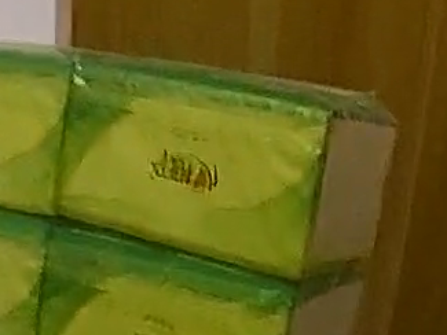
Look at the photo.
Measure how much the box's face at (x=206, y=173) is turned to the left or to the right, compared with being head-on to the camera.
left by 26 deg
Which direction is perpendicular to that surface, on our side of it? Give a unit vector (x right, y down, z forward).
[-0.42, -0.02, -0.91]
